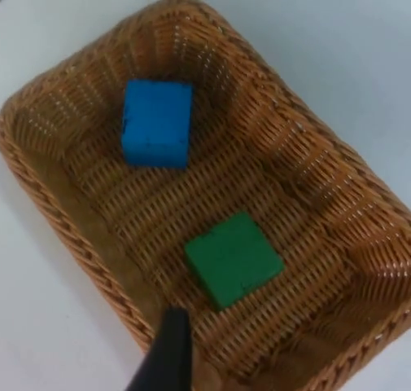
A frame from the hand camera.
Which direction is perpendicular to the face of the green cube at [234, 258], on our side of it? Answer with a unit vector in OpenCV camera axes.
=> (0.03, -0.31, -0.95)
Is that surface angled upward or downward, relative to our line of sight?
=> up
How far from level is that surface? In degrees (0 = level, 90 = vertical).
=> 1°
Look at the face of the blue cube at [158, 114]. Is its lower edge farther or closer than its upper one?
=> closer
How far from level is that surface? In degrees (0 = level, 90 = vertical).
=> 3°
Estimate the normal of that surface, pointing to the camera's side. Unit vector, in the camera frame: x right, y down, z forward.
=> (0.06, -0.27, -0.96)
